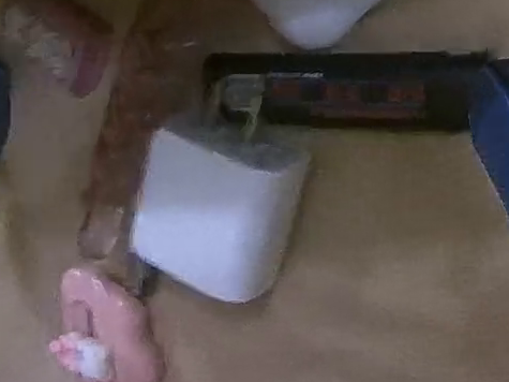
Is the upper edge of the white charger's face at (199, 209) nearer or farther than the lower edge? Nearer.
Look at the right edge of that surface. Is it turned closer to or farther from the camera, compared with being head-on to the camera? Closer.
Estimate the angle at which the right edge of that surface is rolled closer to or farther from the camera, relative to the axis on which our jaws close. 29° closer.
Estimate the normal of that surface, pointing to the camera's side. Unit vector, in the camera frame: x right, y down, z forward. x=-0.46, y=0.27, z=-0.84
